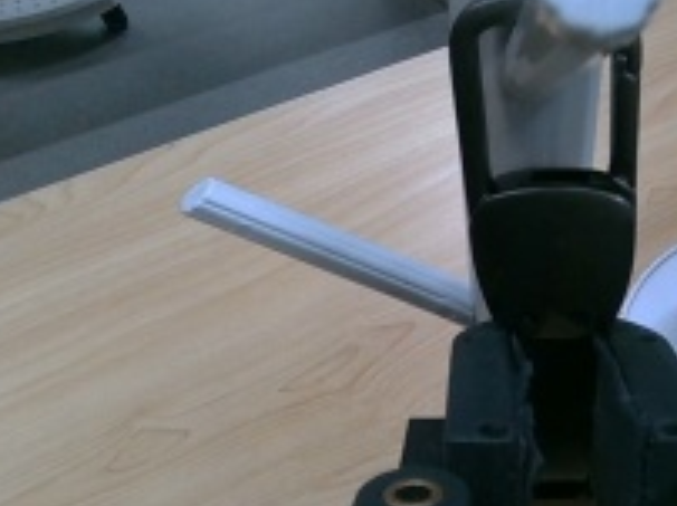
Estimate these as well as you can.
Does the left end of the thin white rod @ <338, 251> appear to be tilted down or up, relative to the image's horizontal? up
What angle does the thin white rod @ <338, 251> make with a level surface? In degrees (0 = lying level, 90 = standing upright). 33 degrees
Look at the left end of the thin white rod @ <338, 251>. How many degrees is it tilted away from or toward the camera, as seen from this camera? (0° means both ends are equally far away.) 13 degrees toward the camera
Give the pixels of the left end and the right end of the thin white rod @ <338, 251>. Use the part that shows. <186, 189> and <477, 308>
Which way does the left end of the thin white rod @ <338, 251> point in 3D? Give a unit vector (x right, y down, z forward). [-0.91, -0.36, -0.21]
